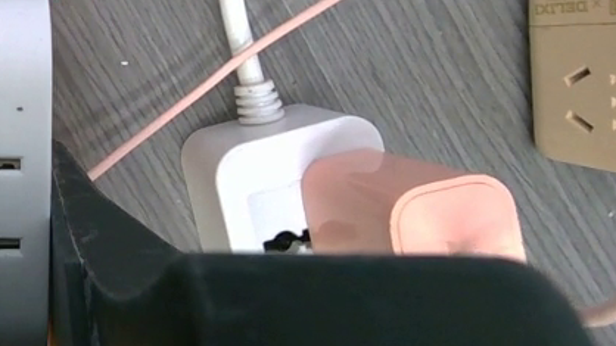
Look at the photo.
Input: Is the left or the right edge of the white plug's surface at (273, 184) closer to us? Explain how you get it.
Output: Normal (right, down, forward): x=0.43, y=0.19, z=-0.88
Result: Left
